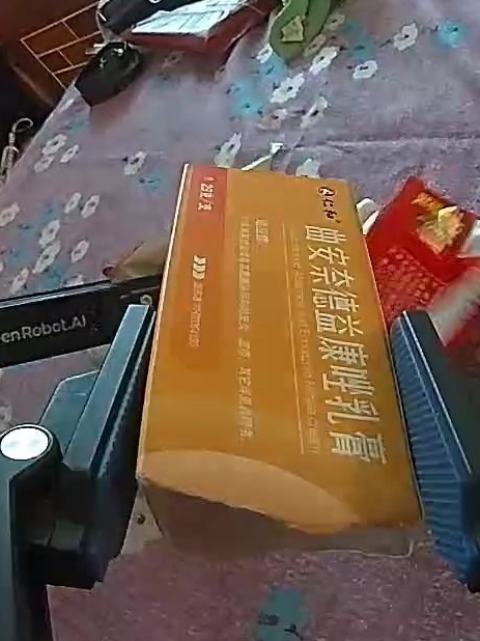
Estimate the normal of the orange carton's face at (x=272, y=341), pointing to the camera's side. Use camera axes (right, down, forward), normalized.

[0.16, -0.72, -0.67]

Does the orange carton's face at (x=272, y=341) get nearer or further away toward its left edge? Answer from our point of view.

nearer

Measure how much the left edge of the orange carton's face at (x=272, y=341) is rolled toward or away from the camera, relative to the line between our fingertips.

toward by 11°

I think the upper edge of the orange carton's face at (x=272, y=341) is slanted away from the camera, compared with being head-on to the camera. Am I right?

yes

